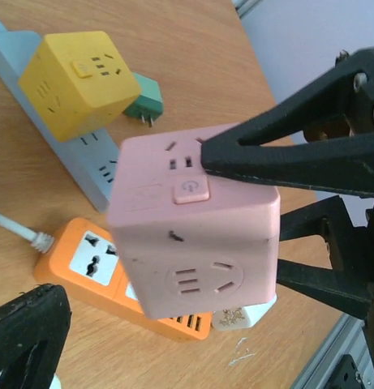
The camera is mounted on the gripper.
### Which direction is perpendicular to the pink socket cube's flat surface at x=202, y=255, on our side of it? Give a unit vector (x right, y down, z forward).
x=0.04, y=0.58, z=-0.82

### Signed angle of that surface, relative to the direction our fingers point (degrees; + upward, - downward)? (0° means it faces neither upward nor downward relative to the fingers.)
-9

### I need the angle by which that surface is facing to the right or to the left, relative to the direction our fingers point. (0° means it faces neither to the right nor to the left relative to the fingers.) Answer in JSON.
{"direction": "right", "degrees": 7}

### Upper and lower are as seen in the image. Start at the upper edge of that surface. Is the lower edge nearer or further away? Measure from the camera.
Further away.

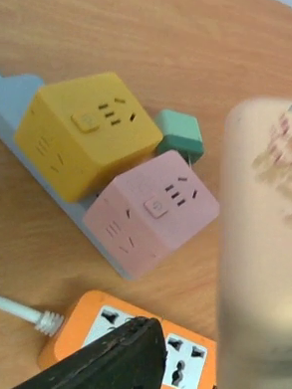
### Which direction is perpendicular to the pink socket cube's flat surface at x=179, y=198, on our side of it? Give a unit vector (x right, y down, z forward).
x=0.40, y=-0.46, z=-0.80

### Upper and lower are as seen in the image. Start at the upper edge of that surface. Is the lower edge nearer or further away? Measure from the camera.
Nearer.

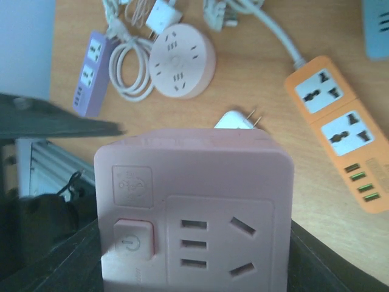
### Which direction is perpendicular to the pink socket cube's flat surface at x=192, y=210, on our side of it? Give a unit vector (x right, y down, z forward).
x=-0.15, y=0.13, z=-0.98

